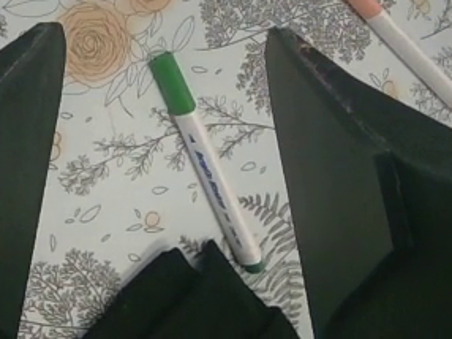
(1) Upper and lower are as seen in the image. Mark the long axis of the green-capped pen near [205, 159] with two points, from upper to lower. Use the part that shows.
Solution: [159, 55] and [255, 273]
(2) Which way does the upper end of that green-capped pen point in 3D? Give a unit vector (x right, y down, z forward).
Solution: [-0.37, -0.83, -0.42]
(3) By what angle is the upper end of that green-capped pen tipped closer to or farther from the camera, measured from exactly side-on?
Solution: Closer by 24°.
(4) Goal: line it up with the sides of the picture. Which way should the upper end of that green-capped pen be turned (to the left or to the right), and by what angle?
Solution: Turn it right by 24°.
